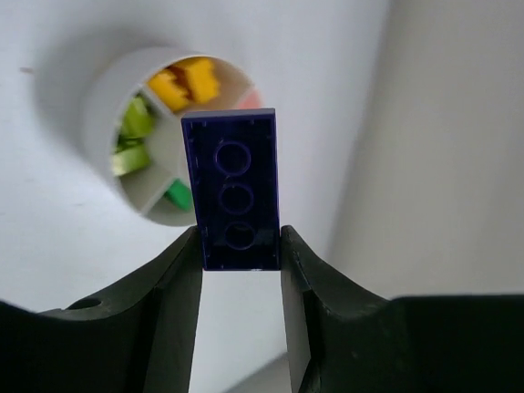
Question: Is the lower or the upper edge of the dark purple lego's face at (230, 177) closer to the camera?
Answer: Upper.

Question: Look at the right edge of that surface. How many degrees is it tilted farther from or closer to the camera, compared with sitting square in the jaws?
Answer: 4 deg closer.

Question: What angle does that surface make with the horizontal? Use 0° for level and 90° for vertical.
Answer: 45 deg.

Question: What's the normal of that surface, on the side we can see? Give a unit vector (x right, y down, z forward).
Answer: (-0.06, 0.41, -0.91)

